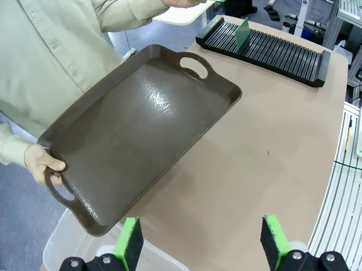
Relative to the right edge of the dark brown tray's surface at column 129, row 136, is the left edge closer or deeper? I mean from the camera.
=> deeper
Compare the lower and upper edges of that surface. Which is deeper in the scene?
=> upper
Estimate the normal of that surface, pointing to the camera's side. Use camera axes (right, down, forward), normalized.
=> [-0.10, -0.50, -0.86]
